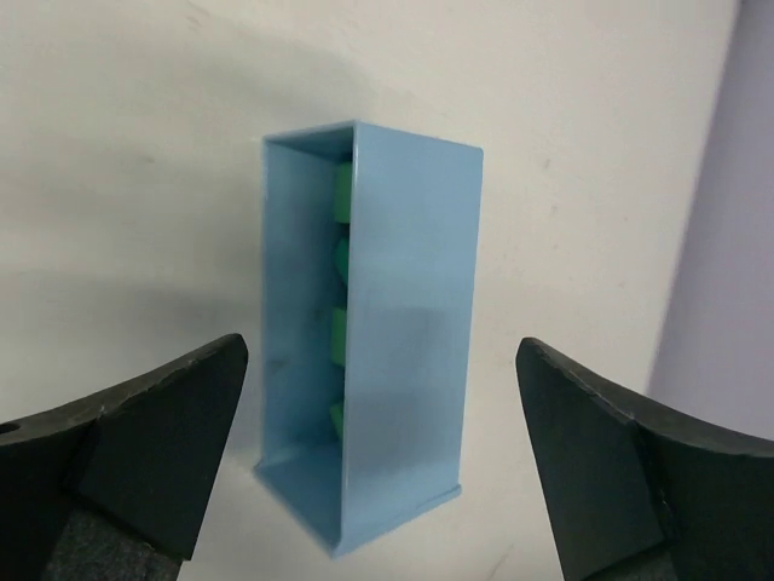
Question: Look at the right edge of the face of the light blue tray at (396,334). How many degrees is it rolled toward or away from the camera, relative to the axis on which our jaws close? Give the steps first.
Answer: Normal (right, down, forward): x=0.62, y=0.16, z=-0.77
Line between the fingertips: x=1.00, y=0.00, z=-0.03
Result: away by 40°

